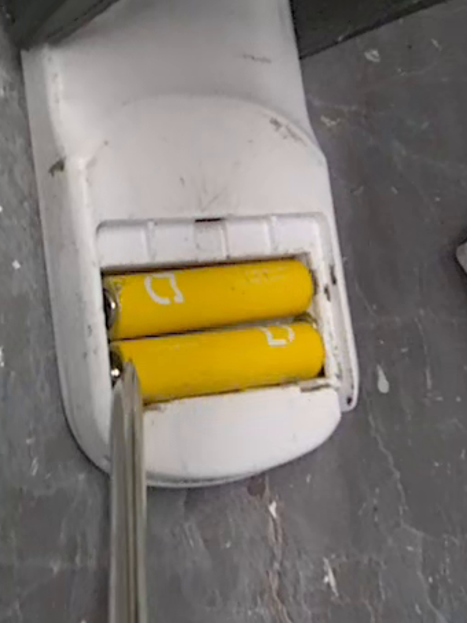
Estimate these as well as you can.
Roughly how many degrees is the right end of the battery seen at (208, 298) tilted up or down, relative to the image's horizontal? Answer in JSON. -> {"direction": "up", "degrees": 7}
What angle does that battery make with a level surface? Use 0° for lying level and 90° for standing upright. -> 10°
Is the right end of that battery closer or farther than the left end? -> Farther
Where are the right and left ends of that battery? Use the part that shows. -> (313, 285) and (104, 311)
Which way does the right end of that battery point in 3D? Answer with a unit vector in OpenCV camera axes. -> [0.90, -0.11, 0.43]
